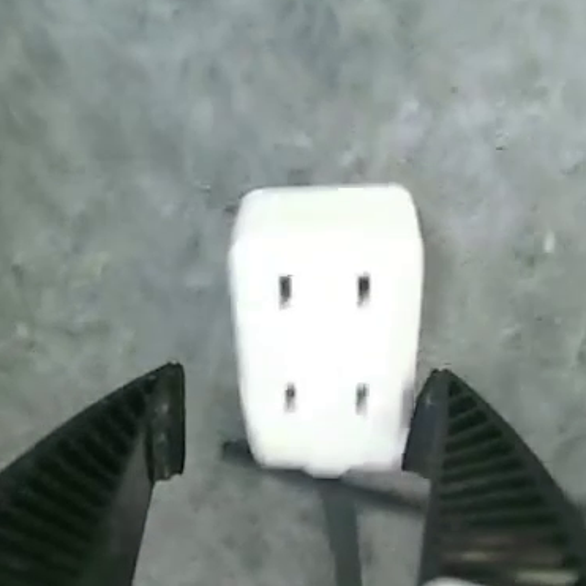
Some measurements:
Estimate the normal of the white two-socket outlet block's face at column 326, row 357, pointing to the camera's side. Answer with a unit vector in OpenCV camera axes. x=0.00, y=0.47, z=-0.88
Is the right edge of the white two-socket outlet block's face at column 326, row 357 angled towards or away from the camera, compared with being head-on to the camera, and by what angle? 3 deg away
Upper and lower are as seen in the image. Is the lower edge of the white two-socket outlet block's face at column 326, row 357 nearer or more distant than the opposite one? more distant
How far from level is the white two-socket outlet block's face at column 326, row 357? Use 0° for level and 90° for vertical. 1 deg
